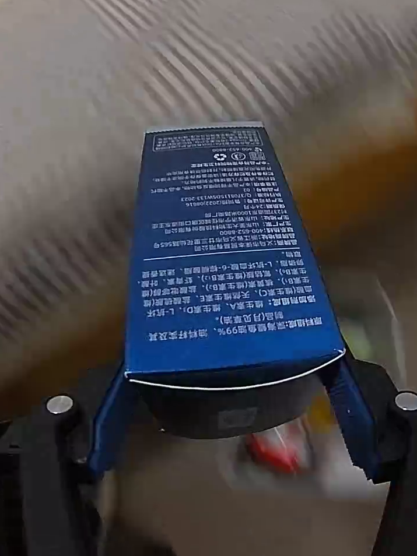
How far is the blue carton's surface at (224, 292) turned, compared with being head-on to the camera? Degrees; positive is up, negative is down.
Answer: 34
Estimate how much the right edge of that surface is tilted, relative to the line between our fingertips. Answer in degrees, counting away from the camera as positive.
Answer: -2
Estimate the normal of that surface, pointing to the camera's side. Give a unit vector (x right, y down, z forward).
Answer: x=-0.08, y=-0.60, z=-0.80
